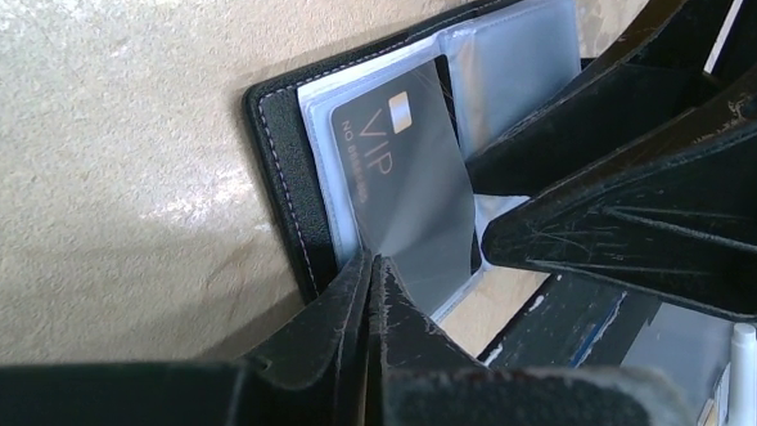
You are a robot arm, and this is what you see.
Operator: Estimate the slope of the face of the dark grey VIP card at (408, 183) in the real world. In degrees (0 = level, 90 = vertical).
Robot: 3°.
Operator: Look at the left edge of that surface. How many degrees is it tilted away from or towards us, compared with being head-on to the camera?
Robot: 46° towards us.
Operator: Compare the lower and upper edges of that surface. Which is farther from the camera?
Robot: The lower edge.
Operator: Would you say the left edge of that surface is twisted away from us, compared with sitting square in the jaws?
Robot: No.
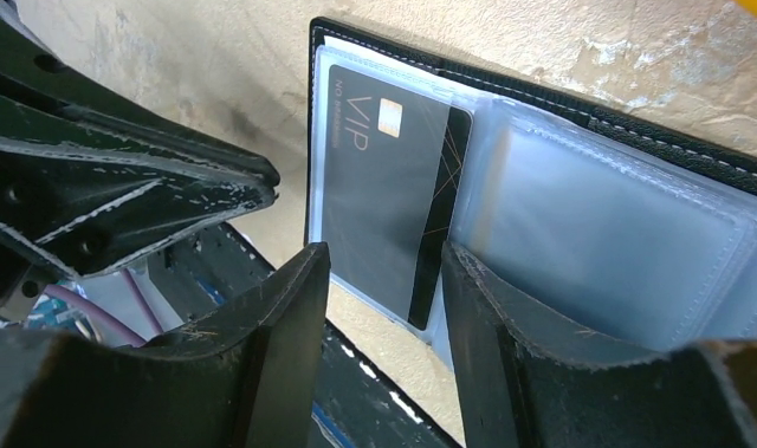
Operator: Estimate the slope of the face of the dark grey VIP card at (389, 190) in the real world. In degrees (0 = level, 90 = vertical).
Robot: 3°.
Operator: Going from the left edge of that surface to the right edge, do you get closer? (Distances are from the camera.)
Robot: Yes.
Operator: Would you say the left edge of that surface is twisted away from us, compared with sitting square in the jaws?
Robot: Yes.
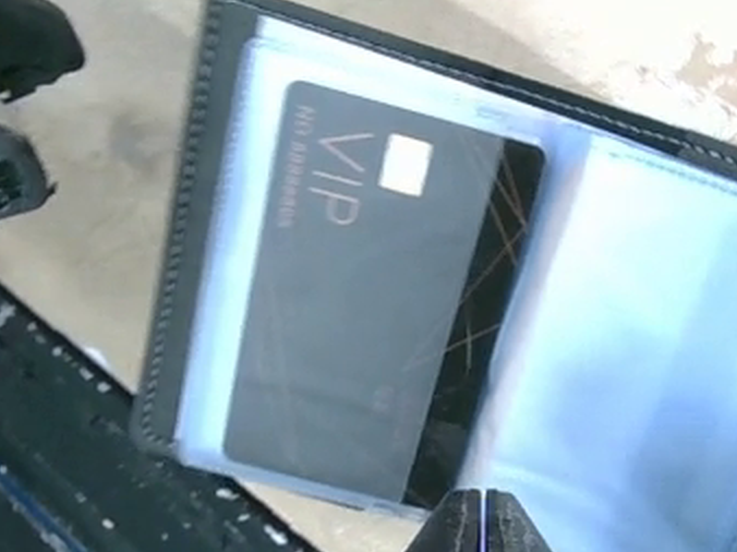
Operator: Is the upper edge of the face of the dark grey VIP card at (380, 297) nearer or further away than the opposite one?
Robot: Nearer.
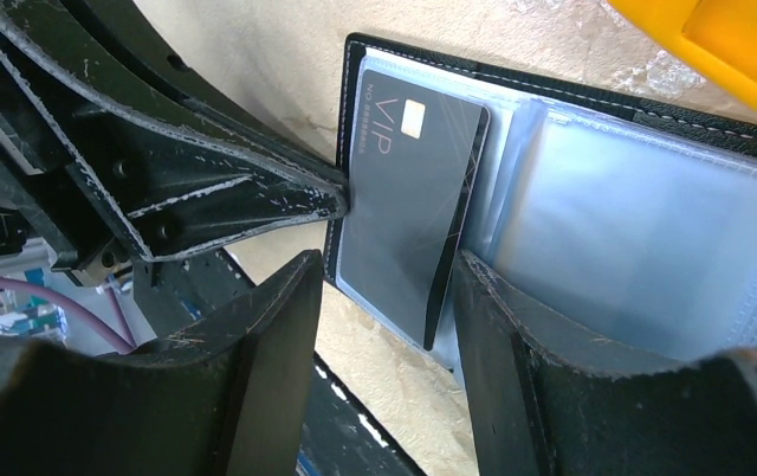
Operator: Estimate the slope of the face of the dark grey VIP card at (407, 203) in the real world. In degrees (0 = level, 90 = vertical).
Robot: 4°.
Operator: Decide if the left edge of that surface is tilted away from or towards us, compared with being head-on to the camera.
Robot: Away from us.
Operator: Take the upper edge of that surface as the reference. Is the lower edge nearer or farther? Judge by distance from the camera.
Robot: Farther.
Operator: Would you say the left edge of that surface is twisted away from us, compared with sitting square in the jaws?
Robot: Yes.
